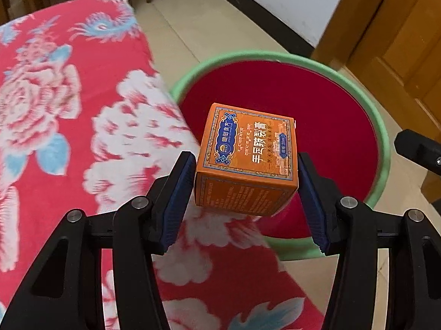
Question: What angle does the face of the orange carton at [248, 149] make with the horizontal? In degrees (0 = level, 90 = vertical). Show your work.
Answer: Normal (right, down, forward): x=0.09, y=-0.45, z=-0.89
Up: x=0.15, y=-0.43, z=-0.89
Result: 4°

